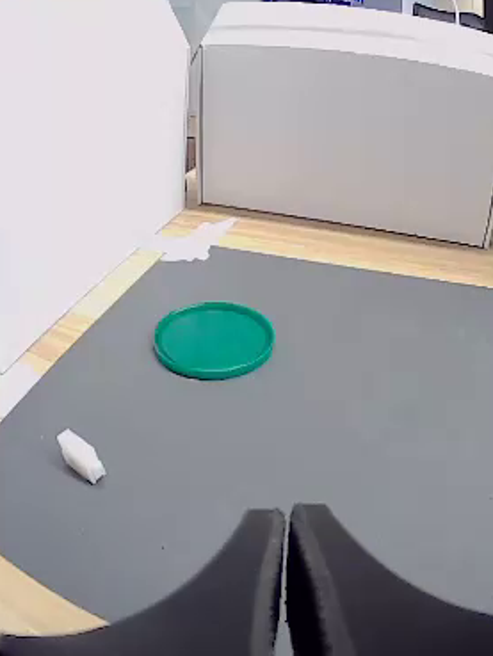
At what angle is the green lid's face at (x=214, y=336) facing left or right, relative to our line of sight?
Left by 5 degrees

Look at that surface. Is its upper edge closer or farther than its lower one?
Farther

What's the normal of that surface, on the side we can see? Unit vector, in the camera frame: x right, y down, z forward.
[-0.02, -0.81, -0.59]

